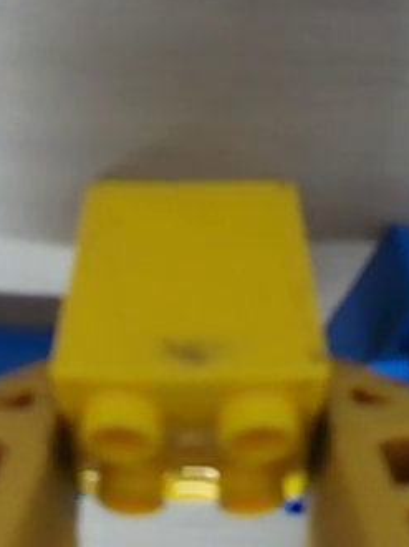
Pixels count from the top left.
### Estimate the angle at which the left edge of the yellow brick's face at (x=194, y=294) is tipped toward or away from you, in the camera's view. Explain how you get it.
Normal (right, down, forward): (0.01, -0.74, -0.67)
Result: Toward me by 1 degree

